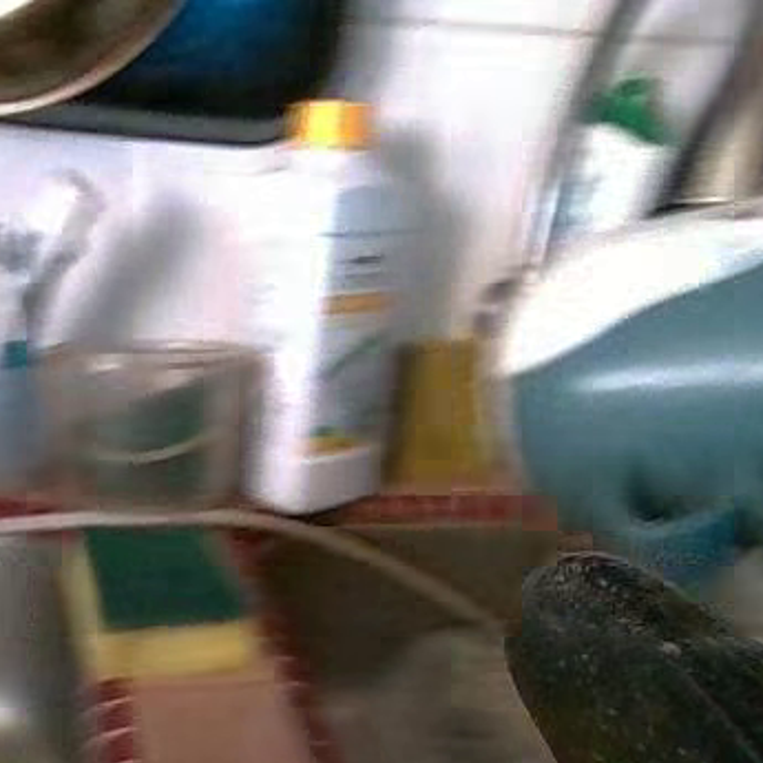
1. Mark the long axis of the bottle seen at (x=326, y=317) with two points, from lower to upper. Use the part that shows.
(x=324, y=512) and (x=327, y=101)
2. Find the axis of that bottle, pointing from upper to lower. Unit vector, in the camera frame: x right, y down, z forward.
x=-0.01, y=0.98, z=0.20
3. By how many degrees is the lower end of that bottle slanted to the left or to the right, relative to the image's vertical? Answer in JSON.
{"direction": "none", "degrees": 0}
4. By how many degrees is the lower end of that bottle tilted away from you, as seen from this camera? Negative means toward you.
8
